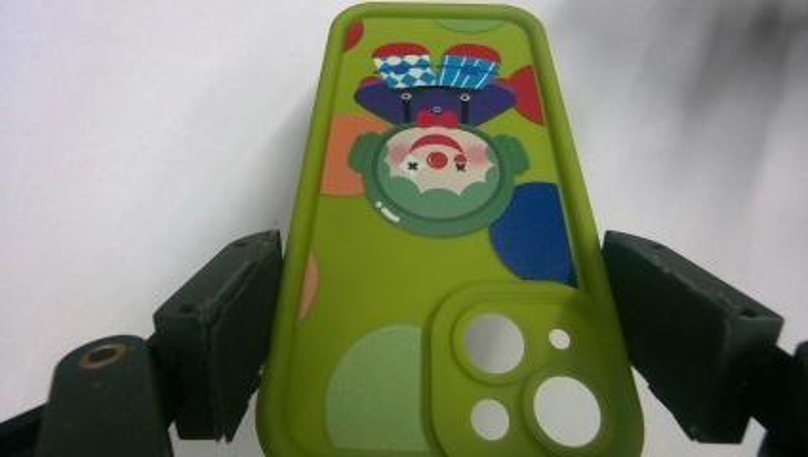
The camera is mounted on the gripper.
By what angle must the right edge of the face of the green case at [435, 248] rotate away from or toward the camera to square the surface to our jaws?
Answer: Turn it 2 deg away from the camera
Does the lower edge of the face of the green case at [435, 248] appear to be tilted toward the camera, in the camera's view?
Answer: Yes
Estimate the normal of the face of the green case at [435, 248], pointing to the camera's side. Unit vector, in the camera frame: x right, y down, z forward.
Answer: [-0.03, -0.51, -0.86]
